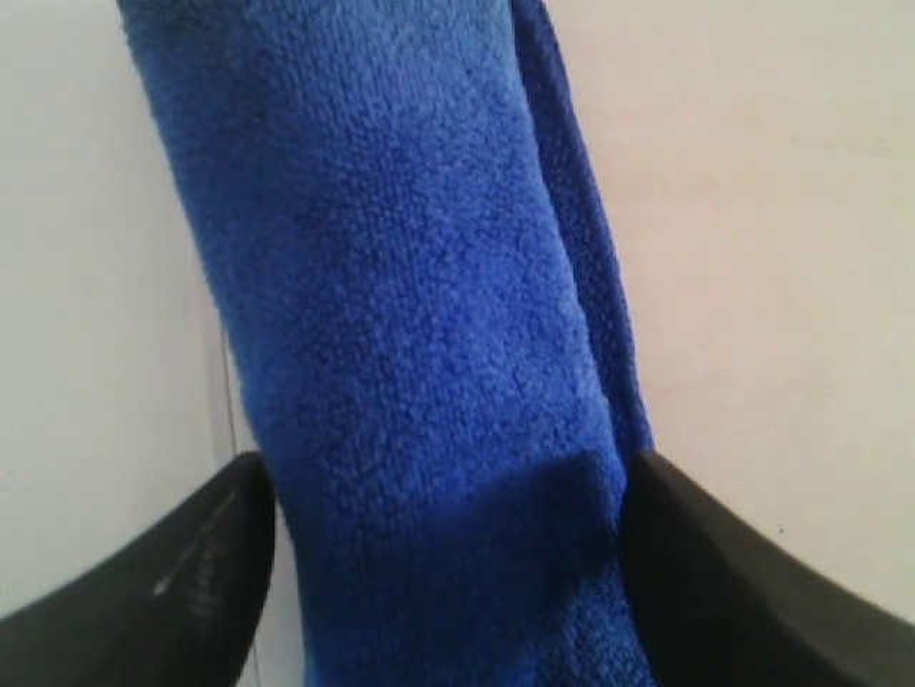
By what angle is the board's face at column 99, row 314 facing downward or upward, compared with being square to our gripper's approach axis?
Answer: 21° up
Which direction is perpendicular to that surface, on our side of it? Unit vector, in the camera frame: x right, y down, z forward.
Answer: x=0.10, y=0.02, z=-0.99
